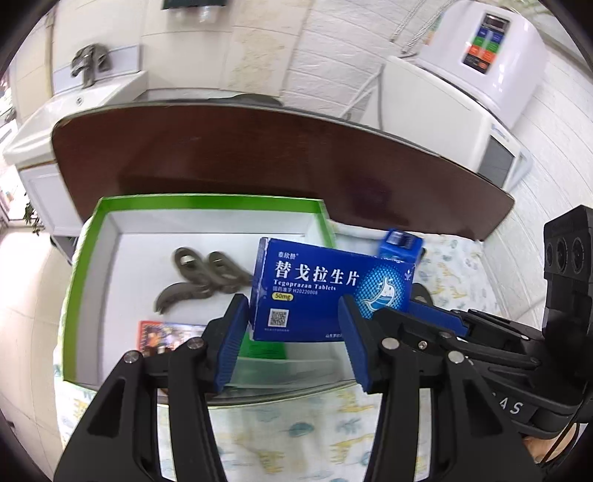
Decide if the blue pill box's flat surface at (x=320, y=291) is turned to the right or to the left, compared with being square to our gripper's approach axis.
right
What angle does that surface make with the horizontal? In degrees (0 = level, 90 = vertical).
35 degrees
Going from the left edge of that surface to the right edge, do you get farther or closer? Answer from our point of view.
farther
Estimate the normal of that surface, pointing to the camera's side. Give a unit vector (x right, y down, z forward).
x=0.32, y=-0.01, z=-0.95
